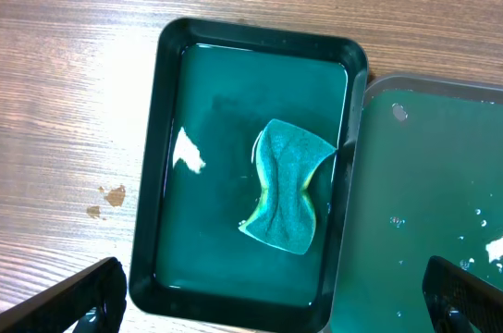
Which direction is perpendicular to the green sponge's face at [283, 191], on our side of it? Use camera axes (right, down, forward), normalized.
[-0.10, 0.03, -0.99]
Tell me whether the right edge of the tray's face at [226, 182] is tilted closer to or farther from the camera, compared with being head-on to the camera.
closer
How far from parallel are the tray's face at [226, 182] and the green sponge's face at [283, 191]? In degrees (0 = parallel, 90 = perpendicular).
0 degrees
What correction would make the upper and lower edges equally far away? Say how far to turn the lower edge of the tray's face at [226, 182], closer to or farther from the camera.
turn it closer to the camera by 5 degrees
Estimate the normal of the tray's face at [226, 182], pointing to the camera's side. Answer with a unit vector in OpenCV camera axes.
[-0.10, 0.03, -1.00]
